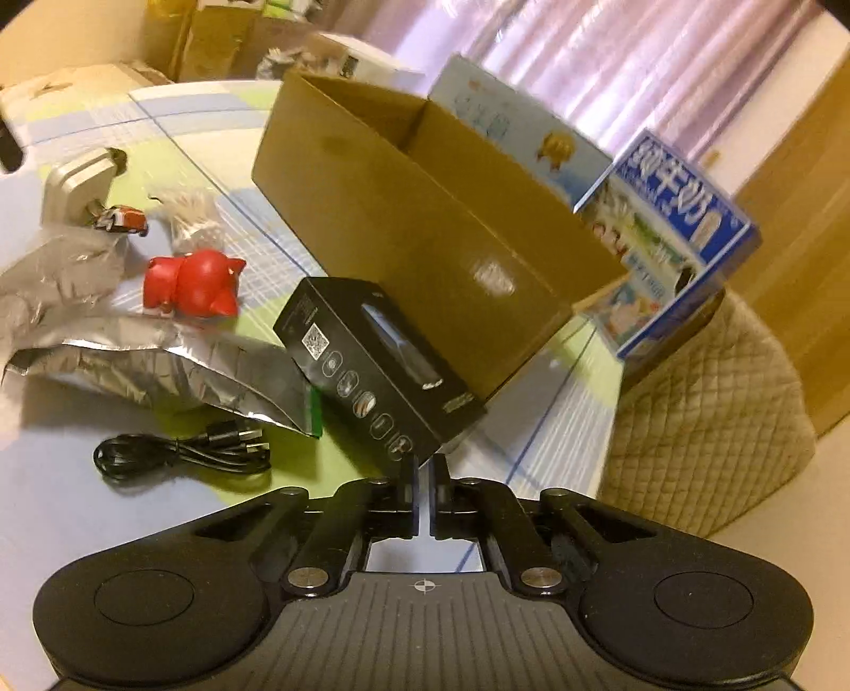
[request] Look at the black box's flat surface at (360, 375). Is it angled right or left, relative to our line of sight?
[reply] Left.
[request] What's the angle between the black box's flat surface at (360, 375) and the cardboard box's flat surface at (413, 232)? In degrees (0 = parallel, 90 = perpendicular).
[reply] 18°.
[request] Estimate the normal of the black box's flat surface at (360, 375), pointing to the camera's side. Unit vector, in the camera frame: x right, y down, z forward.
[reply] x=-0.39, y=0.11, z=-0.91
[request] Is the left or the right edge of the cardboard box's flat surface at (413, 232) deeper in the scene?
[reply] Left.
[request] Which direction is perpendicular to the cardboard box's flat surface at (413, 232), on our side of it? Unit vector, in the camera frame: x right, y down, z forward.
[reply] x=-0.60, y=0.28, z=-0.75
